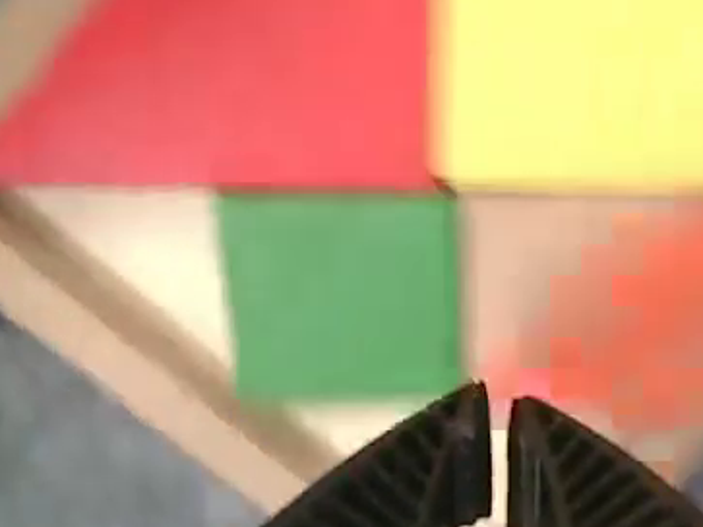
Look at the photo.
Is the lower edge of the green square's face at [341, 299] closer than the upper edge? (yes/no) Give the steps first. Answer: Normal (right, down, forward): [-0.23, 0.32, -0.92]
Result: No
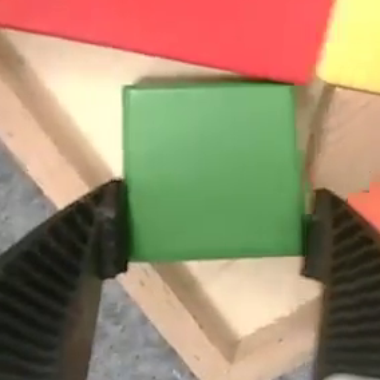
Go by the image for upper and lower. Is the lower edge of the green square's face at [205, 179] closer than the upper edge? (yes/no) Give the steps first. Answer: Normal (right, down, forward): [0.03, 0.22, -0.98]
Result: No
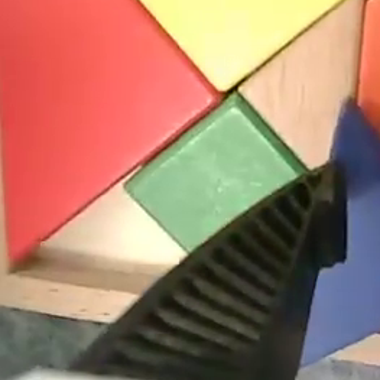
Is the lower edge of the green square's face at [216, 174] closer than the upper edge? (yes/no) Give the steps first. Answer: Normal (right, down, forward): [-0.38, 0.46, -0.81]
Result: No
